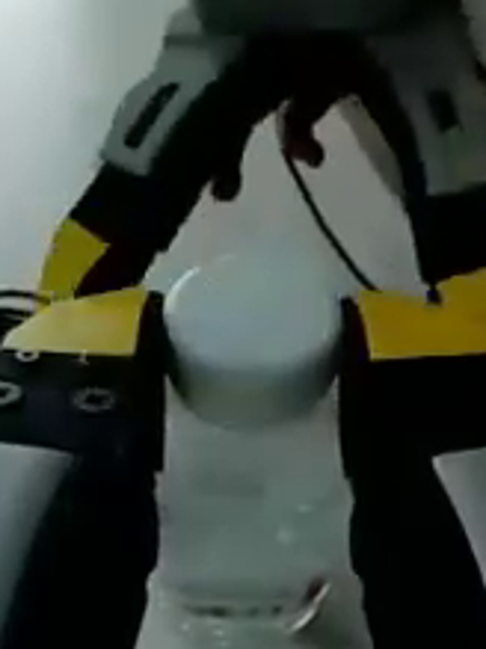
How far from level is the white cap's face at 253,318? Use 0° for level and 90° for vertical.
9°
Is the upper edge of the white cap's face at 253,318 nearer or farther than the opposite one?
farther
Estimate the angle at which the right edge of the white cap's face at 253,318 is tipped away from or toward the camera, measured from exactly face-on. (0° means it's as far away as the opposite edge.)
toward the camera by 6°
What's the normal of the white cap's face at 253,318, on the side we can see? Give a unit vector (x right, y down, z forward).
x=-0.10, y=-0.55, z=-0.83
